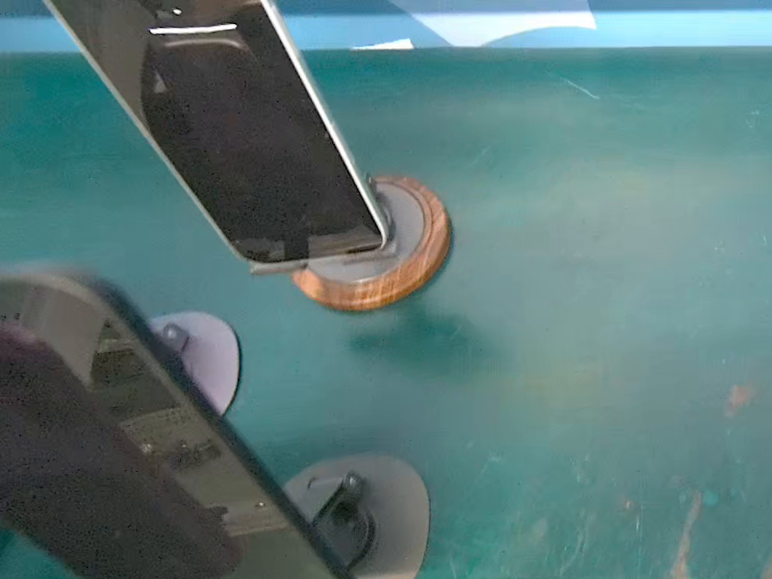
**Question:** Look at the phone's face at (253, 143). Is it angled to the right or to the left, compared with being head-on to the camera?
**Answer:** to the left

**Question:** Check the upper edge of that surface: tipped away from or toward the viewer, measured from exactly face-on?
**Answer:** toward the viewer

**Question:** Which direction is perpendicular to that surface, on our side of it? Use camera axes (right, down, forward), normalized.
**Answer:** (-0.21, 0.56, -0.80)

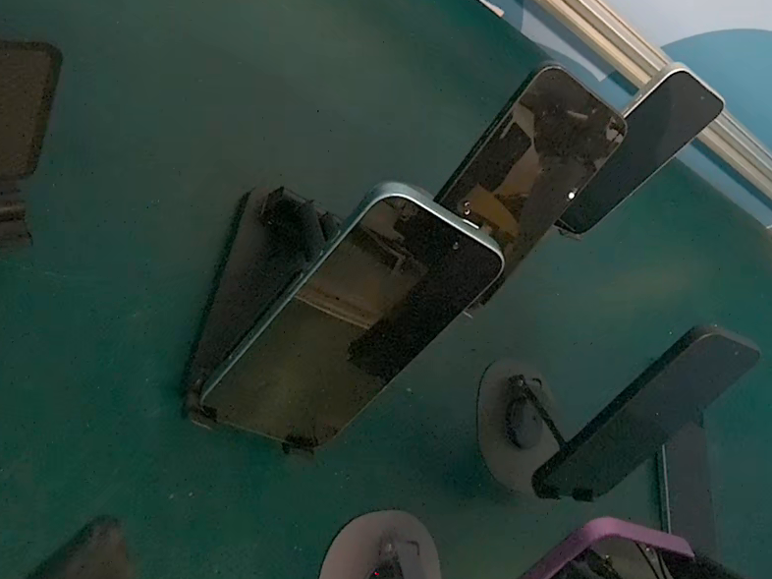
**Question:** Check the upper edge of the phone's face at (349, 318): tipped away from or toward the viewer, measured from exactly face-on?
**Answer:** toward the viewer

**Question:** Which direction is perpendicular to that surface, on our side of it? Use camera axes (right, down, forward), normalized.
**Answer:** (0.07, 0.71, -0.70)

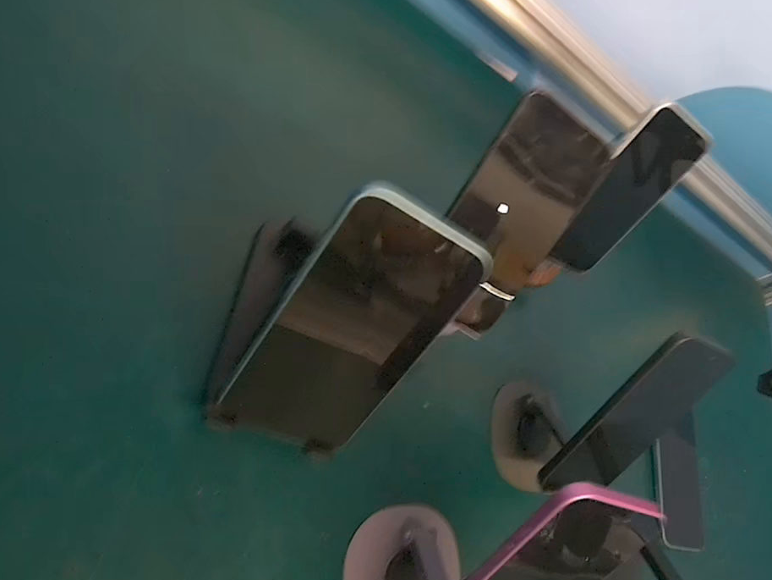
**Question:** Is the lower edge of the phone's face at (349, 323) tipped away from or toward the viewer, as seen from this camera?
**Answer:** away from the viewer

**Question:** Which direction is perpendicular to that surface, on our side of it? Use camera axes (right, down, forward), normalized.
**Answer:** (0.03, 0.61, -0.79)

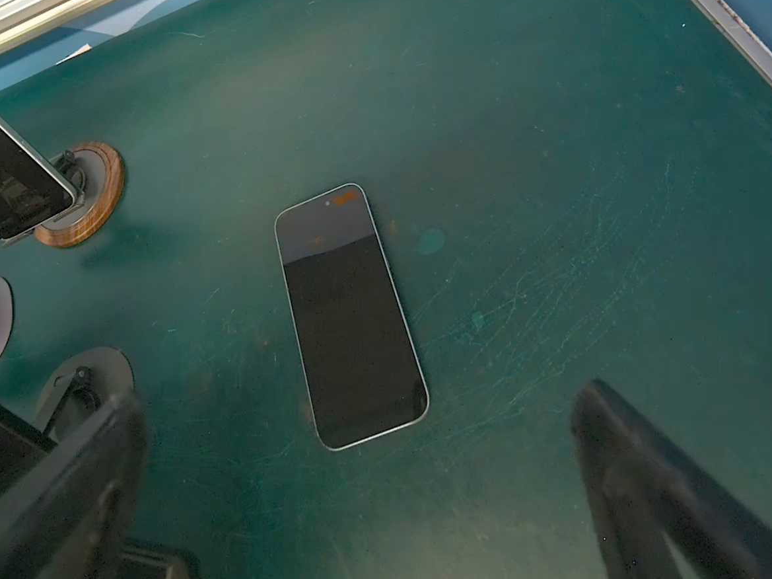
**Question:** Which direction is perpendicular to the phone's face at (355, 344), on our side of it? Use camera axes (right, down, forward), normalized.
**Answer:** (-0.20, -0.17, -0.96)

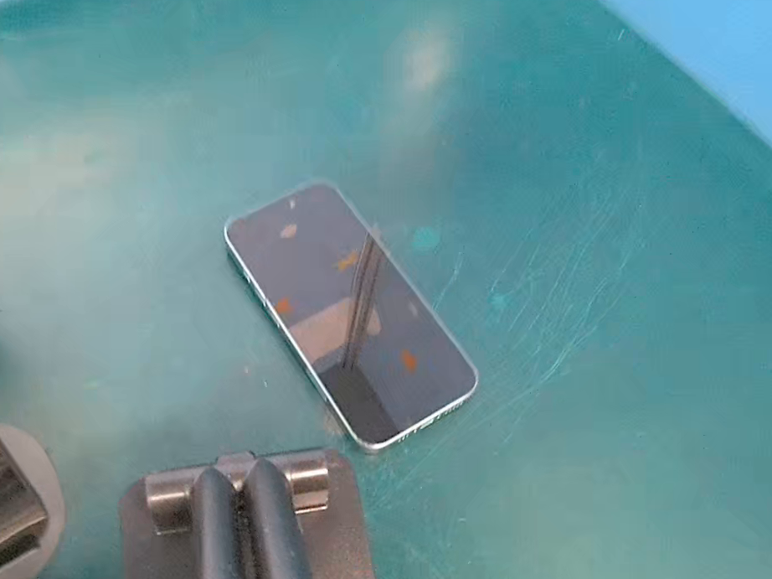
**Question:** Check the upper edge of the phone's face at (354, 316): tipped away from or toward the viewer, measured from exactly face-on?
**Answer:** away from the viewer

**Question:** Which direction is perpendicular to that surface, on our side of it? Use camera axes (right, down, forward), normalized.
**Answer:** (0.15, -0.63, -0.76)

